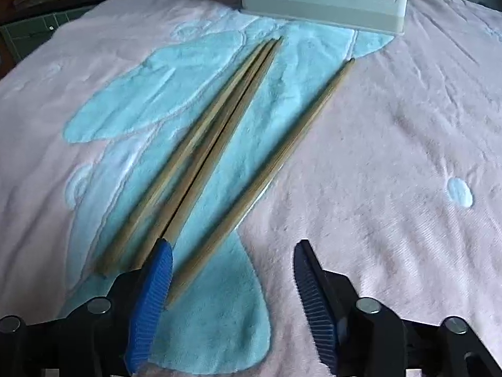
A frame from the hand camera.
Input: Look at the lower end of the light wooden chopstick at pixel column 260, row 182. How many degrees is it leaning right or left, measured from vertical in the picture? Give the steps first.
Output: Ends: lower column 163, row 303; upper column 351, row 58
Result: Left by 37°
